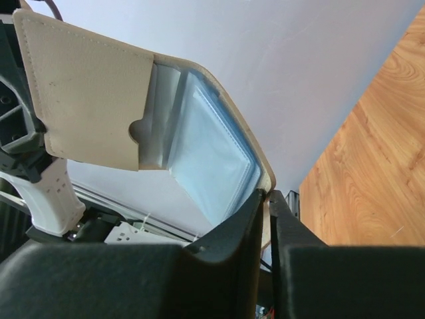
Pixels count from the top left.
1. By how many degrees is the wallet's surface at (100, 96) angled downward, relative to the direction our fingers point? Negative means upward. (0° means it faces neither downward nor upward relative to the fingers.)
-11
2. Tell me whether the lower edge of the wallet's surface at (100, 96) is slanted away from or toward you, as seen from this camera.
Away from me
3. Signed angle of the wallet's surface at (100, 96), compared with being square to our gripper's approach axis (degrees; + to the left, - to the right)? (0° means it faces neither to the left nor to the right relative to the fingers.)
1
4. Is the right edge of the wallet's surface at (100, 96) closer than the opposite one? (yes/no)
Yes
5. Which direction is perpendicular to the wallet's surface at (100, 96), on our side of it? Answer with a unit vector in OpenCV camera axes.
x=-0.20, y=0.63, z=-0.75
